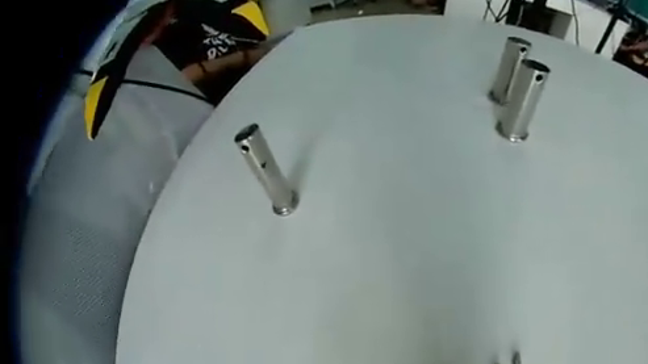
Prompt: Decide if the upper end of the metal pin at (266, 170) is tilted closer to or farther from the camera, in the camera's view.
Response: Closer

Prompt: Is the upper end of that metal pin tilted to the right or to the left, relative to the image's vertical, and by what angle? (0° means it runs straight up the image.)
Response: Left by 30 deg

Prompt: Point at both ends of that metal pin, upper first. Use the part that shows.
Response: (243, 128) and (291, 212)

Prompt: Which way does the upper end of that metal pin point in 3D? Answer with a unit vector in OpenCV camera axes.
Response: (-0.27, -0.64, -0.72)

